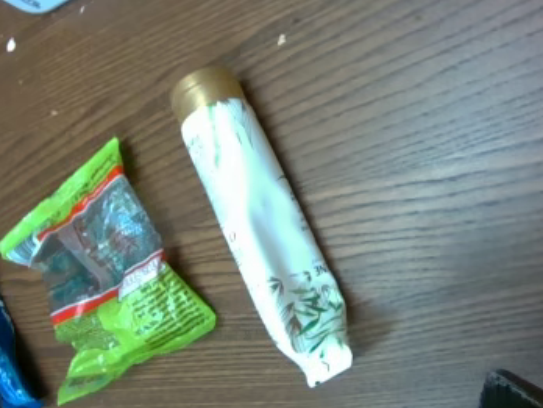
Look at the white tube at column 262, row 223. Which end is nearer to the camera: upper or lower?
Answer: lower
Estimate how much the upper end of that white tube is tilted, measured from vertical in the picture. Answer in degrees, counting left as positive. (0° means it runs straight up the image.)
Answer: 25
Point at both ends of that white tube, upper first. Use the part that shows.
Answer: column 191, row 74 and column 335, row 375
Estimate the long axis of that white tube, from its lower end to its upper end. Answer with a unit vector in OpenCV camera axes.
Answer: x=-0.43, y=-0.89, z=0.15
